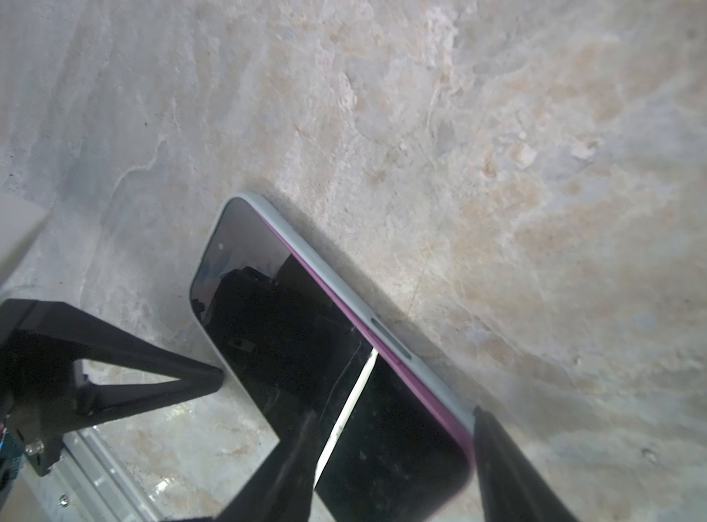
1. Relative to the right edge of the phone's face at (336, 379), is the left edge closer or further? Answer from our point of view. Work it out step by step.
Normal (right, down, forward): (-0.53, 0.11, -0.84)
Result: further
